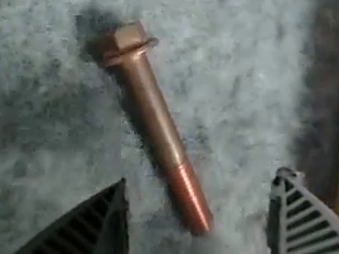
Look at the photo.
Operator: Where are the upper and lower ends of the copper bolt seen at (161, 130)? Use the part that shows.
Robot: (118, 28) and (204, 232)
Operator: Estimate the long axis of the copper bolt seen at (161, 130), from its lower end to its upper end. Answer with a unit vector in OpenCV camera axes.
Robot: x=-0.37, y=-0.89, z=-0.25
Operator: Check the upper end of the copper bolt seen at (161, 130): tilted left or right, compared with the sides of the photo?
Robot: Left
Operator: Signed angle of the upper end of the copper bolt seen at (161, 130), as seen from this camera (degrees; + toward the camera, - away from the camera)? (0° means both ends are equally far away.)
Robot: 15
